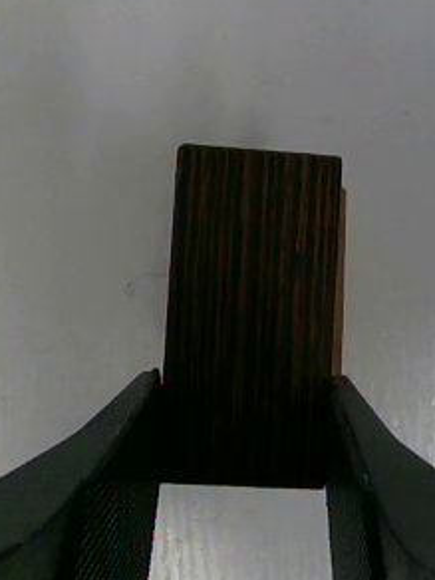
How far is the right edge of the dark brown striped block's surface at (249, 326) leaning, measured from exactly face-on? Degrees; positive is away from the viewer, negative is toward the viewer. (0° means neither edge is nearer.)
2

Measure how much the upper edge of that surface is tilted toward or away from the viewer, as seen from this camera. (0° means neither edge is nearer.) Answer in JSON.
{"direction": "away", "degrees": 1}

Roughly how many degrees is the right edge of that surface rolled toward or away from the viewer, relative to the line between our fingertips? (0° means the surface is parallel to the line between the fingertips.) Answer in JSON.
{"direction": "away", "degrees": 4}

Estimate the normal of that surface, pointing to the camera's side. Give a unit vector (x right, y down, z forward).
[-0.01, -0.07, -1.00]

